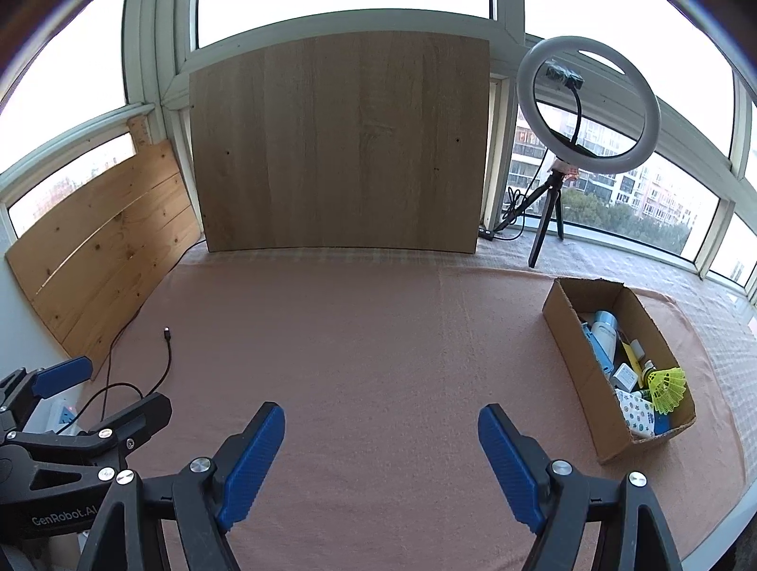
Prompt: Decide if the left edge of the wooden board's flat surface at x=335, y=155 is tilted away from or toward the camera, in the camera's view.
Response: Away

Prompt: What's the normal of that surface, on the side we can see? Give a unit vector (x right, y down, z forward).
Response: (-0.09, 0.46, -0.88)

